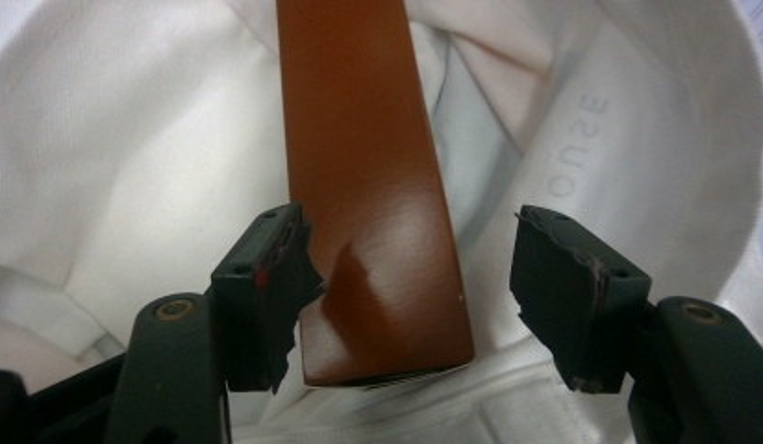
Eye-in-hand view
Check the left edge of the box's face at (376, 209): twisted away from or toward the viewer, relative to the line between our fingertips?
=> away
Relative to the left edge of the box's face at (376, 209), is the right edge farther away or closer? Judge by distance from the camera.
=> closer
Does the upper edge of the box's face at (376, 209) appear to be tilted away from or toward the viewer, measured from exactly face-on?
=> away
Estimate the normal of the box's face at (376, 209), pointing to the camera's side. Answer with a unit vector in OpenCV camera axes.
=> [-0.19, -0.28, -0.94]
